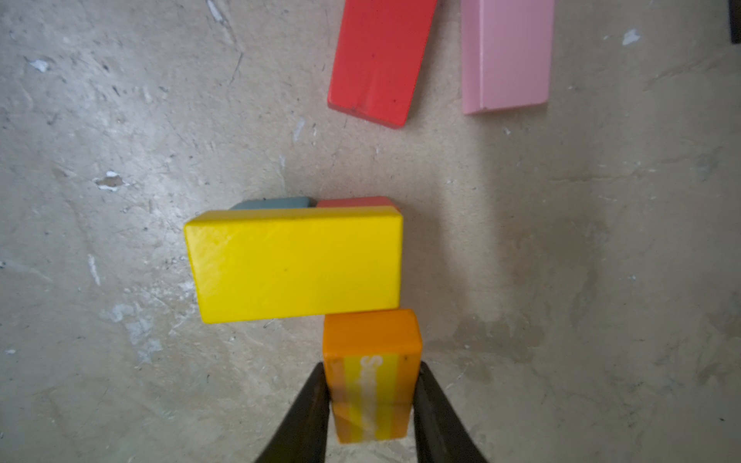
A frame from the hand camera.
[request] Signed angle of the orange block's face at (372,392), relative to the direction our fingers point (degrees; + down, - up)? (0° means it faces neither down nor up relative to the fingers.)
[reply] 1
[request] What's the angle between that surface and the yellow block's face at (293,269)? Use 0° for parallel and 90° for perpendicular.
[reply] 13 degrees
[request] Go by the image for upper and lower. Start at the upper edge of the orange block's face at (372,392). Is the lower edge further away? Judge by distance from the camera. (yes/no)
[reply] Yes
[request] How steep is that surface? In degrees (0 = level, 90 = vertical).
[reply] 12 degrees
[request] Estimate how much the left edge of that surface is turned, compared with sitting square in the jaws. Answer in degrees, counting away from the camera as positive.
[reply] -3
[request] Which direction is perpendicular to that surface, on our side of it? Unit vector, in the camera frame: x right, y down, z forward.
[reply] [0.07, 0.46, -0.88]
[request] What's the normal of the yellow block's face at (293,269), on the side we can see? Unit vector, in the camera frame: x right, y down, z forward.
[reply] [0.15, 0.27, -0.95]
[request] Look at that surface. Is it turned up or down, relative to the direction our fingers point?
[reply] Up
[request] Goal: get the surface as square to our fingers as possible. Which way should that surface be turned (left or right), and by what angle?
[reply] Turn it left by 8 degrees
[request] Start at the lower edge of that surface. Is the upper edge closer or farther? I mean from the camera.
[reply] Closer
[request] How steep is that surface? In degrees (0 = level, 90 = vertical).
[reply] 1 degree
